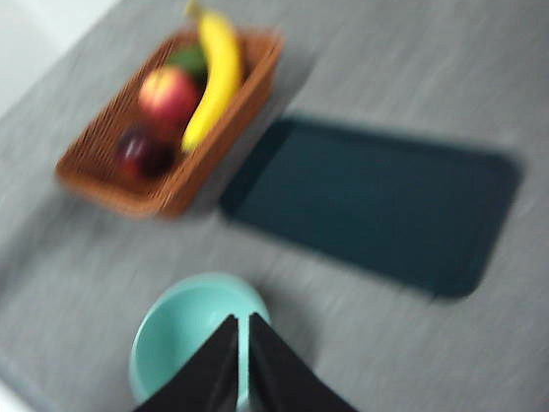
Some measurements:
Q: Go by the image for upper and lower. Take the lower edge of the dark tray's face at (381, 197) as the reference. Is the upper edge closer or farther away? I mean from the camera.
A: Farther away.
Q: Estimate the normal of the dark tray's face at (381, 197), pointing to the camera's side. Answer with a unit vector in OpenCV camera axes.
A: x=-0.28, y=-0.56, z=-0.78
